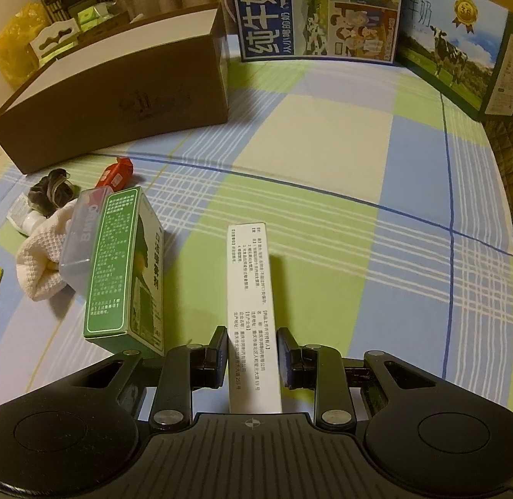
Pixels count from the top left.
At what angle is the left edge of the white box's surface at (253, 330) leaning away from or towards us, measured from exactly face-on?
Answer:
Away from us by 6°.
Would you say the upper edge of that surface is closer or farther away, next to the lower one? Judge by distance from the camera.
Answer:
Farther away.
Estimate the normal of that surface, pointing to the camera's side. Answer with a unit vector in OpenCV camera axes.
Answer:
(-0.09, -0.61, -0.79)
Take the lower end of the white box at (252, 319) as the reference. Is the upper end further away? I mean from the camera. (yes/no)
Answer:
Yes.
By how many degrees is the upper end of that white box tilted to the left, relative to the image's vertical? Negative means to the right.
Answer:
4
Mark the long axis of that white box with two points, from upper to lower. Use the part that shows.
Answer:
(245, 223) and (259, 414)
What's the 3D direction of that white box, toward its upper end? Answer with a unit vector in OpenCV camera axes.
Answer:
(-0.08, -0.78, 0.62)
